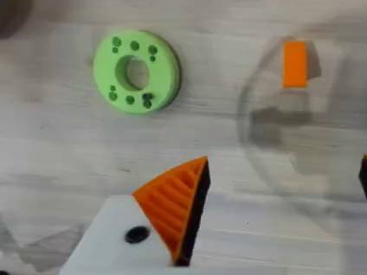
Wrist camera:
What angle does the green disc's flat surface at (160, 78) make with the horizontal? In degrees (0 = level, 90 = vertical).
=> 1 degree
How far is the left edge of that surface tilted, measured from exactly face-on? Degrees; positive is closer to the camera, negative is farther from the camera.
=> -24
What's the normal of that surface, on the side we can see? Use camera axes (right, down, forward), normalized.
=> [-0.35, 0.22, -0.91]
